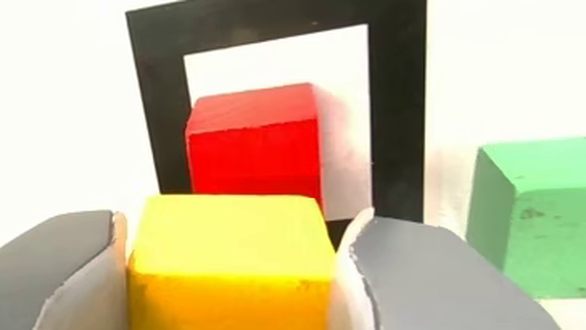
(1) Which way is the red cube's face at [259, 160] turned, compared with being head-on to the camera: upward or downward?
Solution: Down.
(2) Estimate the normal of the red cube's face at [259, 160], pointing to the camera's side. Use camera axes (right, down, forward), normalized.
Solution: (0.03, 0.32, -0.95)
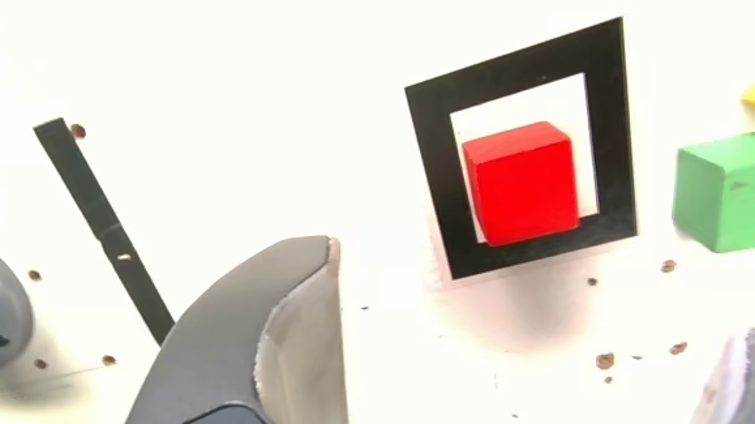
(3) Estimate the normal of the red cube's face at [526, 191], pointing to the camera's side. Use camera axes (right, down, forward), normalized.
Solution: (-0.03, 0.28, -0.96)
